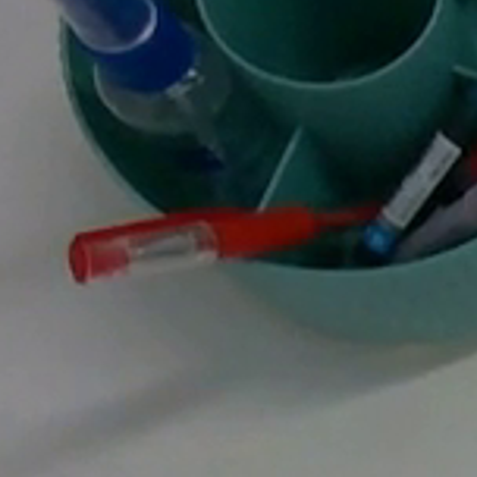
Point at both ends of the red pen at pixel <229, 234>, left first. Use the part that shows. <67, 257> and <377, 213>
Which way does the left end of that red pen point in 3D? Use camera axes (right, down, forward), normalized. [-0.77, 0.16, -0.61]
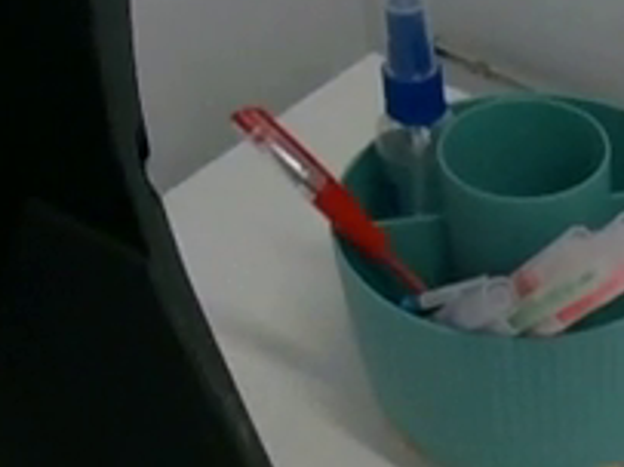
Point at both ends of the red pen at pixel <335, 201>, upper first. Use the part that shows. <243, 103> and <420, 292>
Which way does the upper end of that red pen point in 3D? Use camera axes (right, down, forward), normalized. [-0.70, -0.71, -0.09]
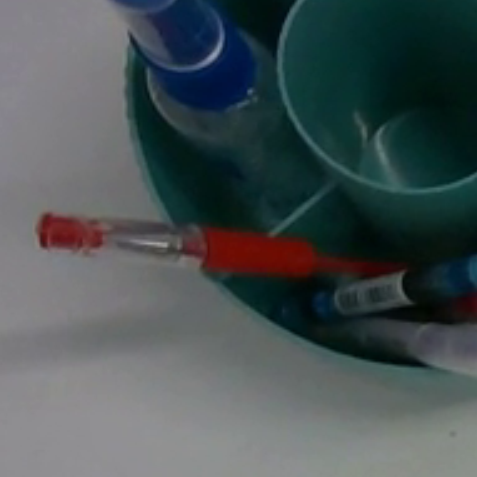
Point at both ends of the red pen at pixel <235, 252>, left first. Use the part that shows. <38, 225> and <402, 275>
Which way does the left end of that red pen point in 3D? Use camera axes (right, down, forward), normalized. [-0.86, -0.08, -0.50]
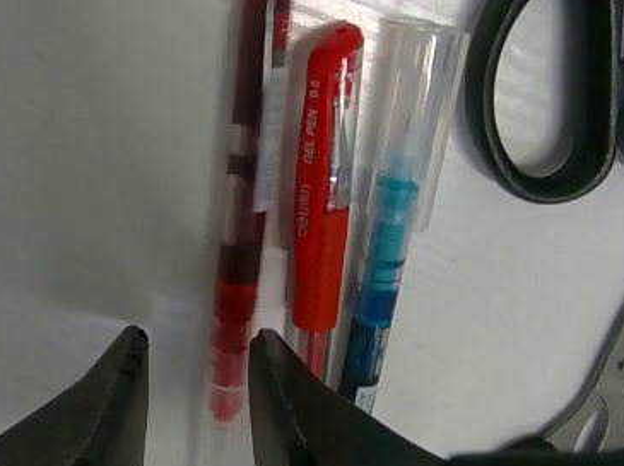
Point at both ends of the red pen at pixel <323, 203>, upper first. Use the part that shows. <336, 22> and <310, 378>
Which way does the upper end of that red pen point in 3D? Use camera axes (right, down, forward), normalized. [0.06, -0.91, -0.42]
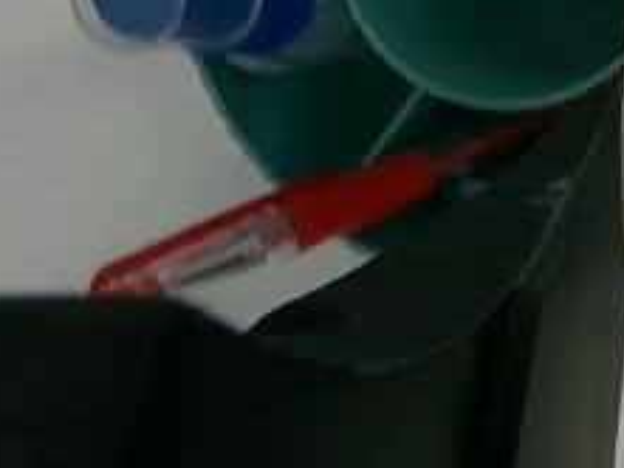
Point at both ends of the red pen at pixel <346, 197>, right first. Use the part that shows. <567, 112> and <90, 296>
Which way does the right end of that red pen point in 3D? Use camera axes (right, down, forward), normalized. [0.88, -0.34, 0.33]
